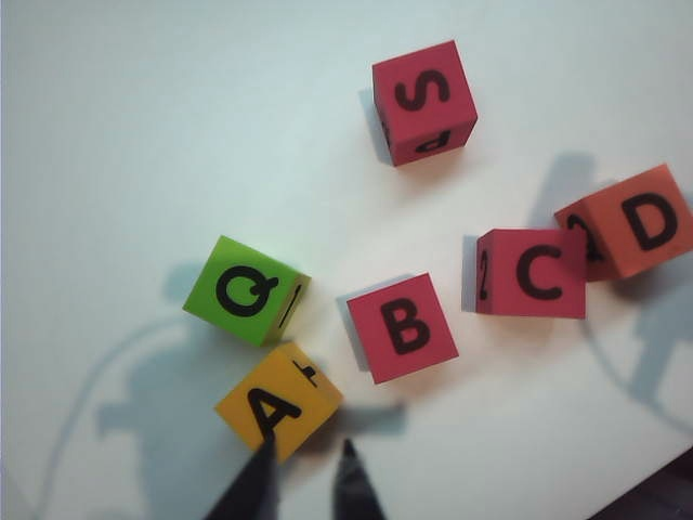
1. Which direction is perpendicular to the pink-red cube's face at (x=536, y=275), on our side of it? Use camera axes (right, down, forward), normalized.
(-0.09, -0.09, -0.99)
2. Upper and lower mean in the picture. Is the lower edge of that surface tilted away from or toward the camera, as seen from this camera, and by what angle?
Toward by 4°
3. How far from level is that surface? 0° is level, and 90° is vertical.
1°
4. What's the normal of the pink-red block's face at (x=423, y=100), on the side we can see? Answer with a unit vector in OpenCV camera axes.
(-0.08, -0.07, -0.99)
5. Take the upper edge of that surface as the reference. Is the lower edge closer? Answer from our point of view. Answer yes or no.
Yes
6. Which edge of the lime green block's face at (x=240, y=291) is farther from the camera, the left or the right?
Left
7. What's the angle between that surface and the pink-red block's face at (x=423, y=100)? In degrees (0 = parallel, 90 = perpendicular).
1°
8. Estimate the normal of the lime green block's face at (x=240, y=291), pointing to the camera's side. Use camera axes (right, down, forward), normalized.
(-0.09, -0.08, -0.99)
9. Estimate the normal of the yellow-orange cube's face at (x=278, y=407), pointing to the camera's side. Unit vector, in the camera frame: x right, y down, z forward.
(-0.08, -0.08, -0.99)
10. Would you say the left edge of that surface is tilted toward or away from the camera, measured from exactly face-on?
Away
